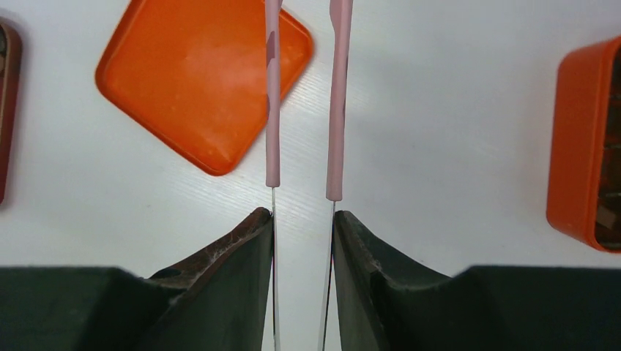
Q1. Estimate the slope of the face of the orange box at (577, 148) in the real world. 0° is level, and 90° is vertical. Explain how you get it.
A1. Normal (right, down, forward): [-0.99, 0.02, 0.11]
Up: [-0.09, 0.18, -0.98]
Result: 89 degrees

